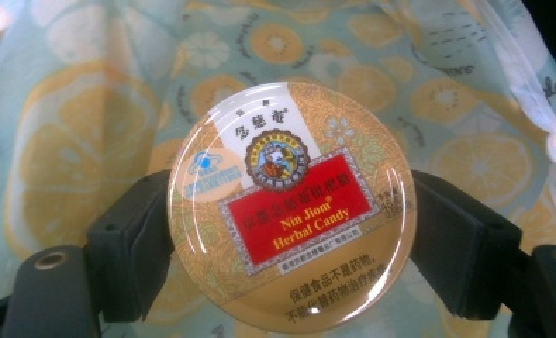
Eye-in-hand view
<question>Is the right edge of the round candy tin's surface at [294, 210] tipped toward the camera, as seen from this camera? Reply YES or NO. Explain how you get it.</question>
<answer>Normal (right, down, forward): [0.10, -0.20, -0.97]
Result: NO</answer>
